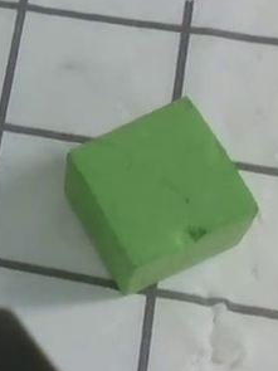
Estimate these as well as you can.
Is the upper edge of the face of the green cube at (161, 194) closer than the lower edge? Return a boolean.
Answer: False
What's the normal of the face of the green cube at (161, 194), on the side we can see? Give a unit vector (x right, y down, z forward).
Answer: [0.08, -0.30, -0.95]
